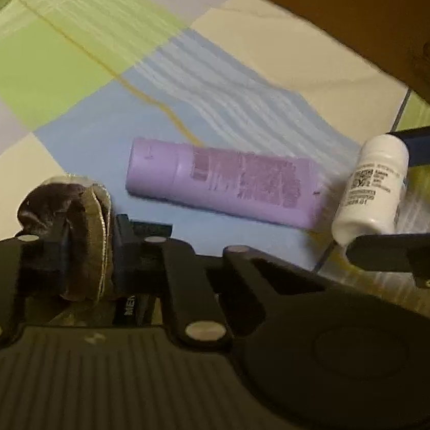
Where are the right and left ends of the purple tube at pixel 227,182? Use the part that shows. 326,200 and 128,163
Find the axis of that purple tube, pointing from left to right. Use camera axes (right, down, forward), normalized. [0.94, 0.17, 0.31]
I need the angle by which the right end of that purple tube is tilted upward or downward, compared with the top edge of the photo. Down by 10 deg.
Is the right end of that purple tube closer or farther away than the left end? Farther away.
